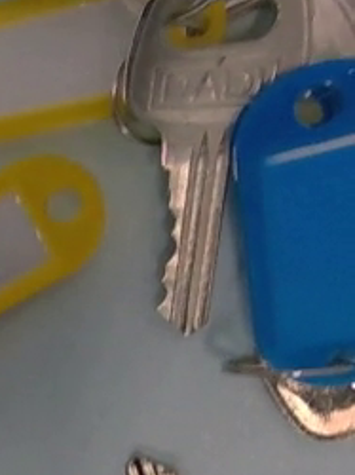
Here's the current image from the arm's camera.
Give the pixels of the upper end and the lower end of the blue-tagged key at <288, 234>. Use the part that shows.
<288, 71> and <289, 386>
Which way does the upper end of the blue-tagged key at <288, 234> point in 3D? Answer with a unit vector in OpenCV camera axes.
[-0.09, -1.00, -0.03]
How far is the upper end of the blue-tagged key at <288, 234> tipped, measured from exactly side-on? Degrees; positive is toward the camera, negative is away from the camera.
2
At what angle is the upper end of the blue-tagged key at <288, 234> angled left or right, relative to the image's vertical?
0 degrees
